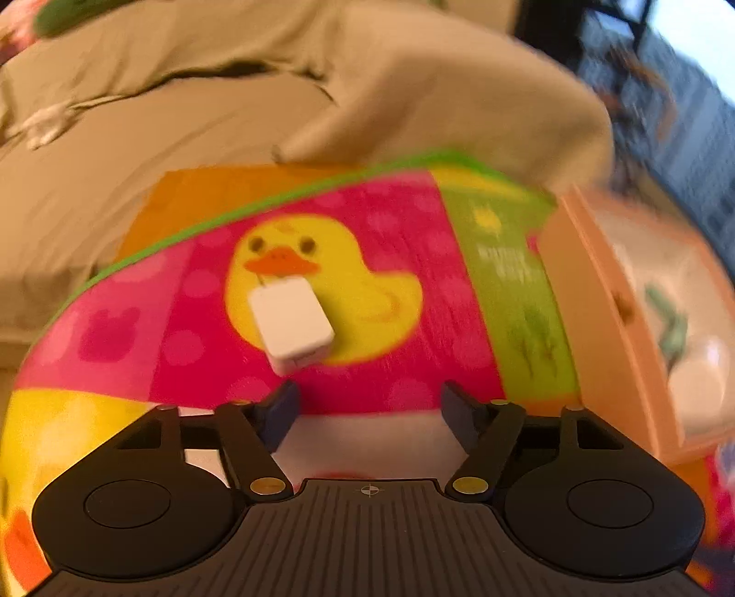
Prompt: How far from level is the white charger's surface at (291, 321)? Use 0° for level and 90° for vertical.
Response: 4°.

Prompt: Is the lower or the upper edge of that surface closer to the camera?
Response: Lower.

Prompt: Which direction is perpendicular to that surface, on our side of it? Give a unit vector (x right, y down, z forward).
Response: [0.13, -0.56, -0.81]

